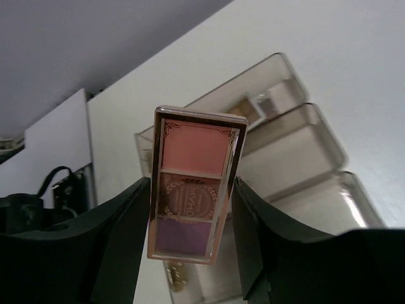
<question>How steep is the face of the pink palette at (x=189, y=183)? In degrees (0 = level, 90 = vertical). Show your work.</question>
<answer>Normal (right, down, forward): x=-0.01, y=0.42, z=-0.91
Up: x=-0.45, y=-0.26, z=-0.85
Result: 48 degrees.</answer>
